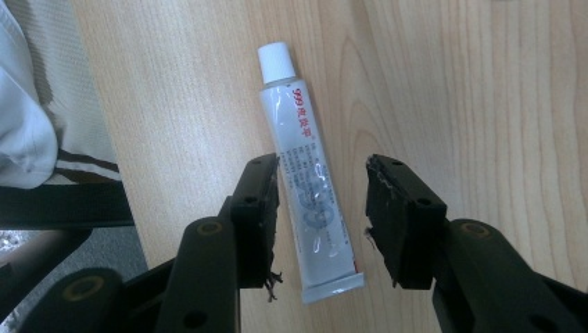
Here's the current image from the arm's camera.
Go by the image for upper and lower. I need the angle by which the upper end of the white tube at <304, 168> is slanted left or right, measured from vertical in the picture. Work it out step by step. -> Ends: upper <271, 43>; lower <338, 295>
Result: left by 15°
